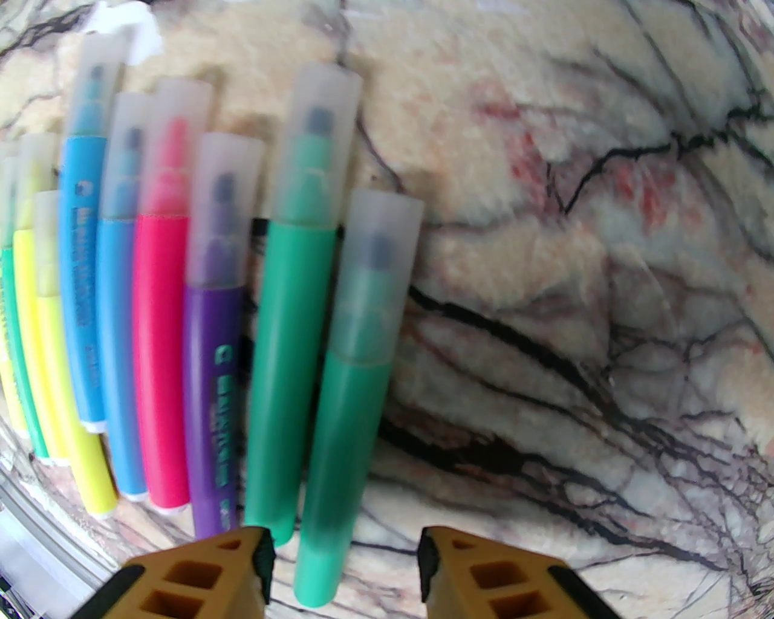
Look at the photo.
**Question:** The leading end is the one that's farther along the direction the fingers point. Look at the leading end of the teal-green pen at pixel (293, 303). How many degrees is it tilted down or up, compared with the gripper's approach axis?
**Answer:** Up by 74°.

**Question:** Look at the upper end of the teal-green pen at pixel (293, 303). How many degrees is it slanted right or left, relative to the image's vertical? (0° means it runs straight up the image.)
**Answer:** Right by 8°.

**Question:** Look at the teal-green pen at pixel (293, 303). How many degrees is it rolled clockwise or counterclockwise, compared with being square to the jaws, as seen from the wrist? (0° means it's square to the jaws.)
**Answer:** Clockwise by 10°.

